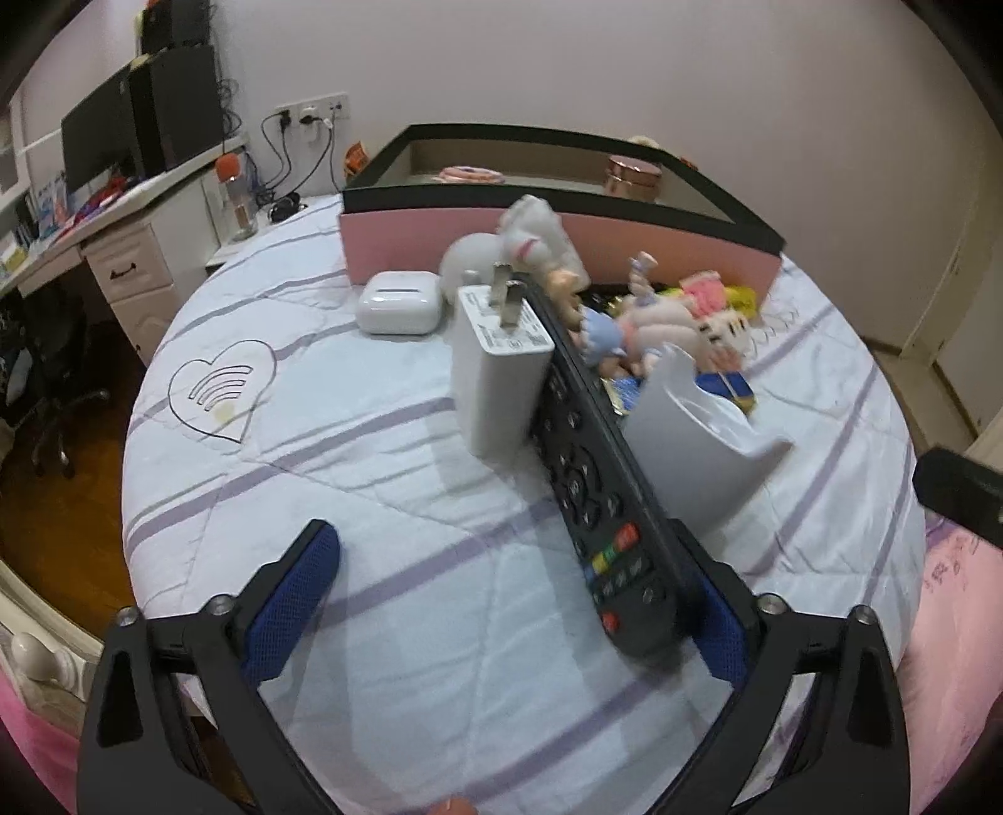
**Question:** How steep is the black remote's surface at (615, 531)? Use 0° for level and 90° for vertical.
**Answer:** 78°.

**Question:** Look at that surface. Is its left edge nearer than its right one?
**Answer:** No.

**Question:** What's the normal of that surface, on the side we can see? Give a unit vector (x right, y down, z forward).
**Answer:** (-0.92, 0.04, -0.39)

